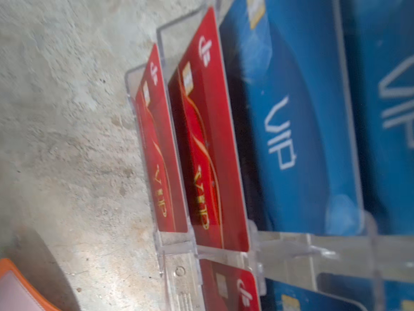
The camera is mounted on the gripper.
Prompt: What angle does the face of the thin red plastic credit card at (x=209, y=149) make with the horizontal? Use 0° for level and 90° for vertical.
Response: 58 degrees

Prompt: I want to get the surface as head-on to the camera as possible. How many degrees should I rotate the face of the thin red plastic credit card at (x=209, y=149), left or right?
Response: Turn it right by 58 degrees

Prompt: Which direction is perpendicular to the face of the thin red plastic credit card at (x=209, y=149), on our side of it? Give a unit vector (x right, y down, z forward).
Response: (-0.85, 0.08, -0.52)

